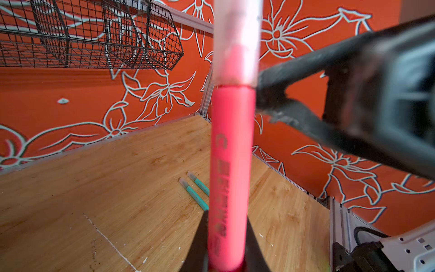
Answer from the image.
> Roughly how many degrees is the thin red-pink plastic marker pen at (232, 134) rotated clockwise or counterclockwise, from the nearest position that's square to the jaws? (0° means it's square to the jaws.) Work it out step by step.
Ends: upper (238, 0); lower (226, 271)
Axis, lower to upper (right, down, forward): [0.03, -0.98, -0.22]
Fingers: [0.01, -0.48, 0.88]
Result: CW by 2 deg.
